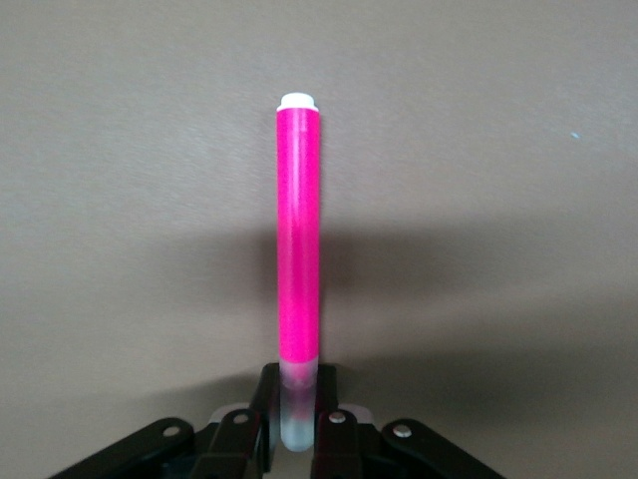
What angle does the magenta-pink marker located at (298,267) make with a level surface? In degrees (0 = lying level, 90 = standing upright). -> 2 degrees
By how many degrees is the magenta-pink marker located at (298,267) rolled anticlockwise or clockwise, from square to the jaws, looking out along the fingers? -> 2 degrees clockwise
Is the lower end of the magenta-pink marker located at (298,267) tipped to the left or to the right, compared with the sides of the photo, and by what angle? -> 0 degrees
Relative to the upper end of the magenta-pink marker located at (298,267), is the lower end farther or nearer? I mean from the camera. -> farther
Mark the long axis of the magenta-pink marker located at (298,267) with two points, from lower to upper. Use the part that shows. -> (297,450) and (299,93)
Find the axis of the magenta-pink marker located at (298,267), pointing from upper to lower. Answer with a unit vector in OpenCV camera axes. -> [-0.01, 0.99, 0.16]
